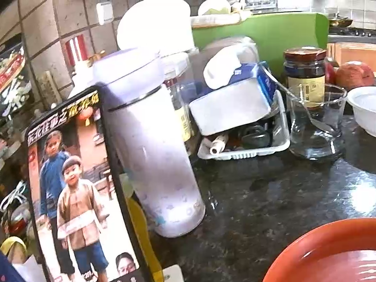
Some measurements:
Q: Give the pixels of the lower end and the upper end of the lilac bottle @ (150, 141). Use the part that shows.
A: (185, 233) and (125, 48)
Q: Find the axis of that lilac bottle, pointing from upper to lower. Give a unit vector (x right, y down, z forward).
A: x=0.25, y=0.88, z=0.41
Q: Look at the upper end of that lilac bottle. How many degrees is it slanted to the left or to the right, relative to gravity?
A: To the right by 2°.
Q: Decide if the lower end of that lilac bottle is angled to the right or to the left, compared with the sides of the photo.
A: To the right.
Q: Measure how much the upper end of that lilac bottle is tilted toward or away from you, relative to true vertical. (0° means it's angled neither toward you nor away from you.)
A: 0°.
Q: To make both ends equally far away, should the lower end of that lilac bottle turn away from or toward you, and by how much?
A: Turn it toward me by 25°.
